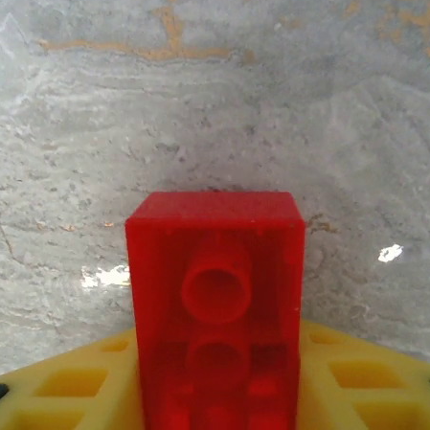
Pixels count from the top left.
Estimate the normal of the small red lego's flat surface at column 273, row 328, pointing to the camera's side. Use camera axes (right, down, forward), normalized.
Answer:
[-0.03, 0.26, -0.97]
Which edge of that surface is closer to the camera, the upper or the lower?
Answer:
the upper edge
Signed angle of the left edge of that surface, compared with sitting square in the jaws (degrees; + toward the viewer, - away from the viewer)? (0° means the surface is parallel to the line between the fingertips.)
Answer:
-2
